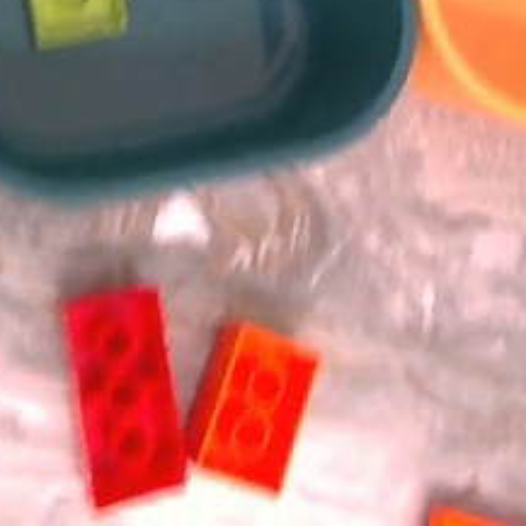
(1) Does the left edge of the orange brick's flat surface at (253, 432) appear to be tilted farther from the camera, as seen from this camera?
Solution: Nope
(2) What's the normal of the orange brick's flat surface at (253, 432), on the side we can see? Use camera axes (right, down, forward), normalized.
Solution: [0.23, 0.02, -0.97]
